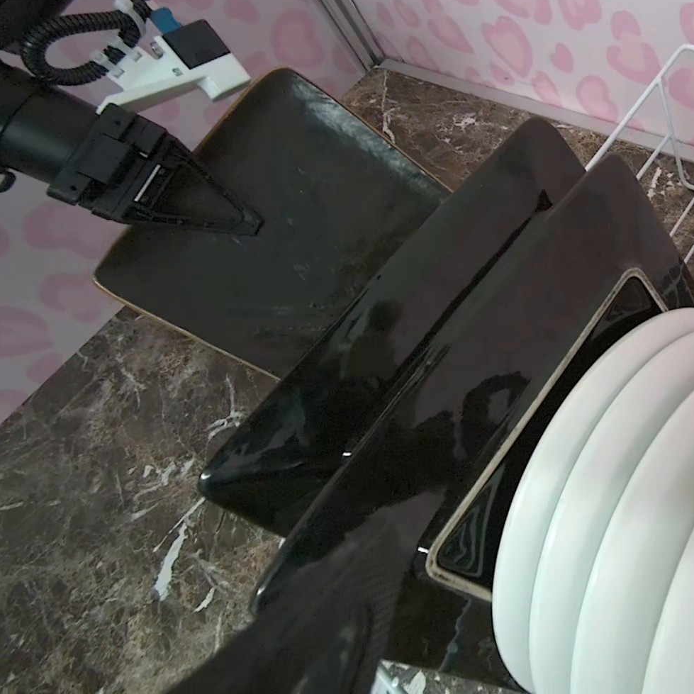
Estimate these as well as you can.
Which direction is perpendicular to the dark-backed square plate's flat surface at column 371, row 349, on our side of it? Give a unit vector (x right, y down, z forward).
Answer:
[-0.10, 0.03, -0.99]
